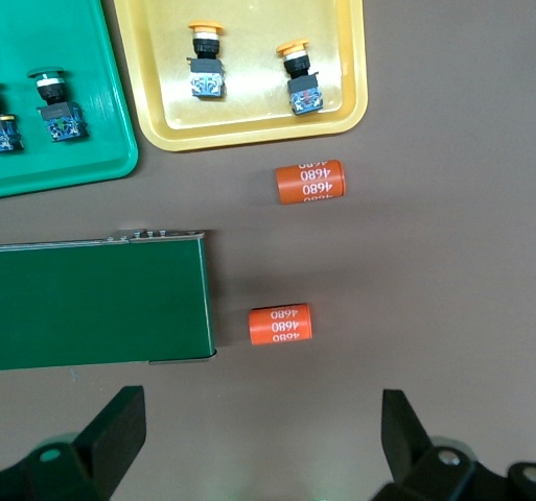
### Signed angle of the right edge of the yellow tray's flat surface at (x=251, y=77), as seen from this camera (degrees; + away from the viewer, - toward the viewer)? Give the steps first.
Normal (right, down, forward): (-0.01, 0.26, -0.97)
Result: -3

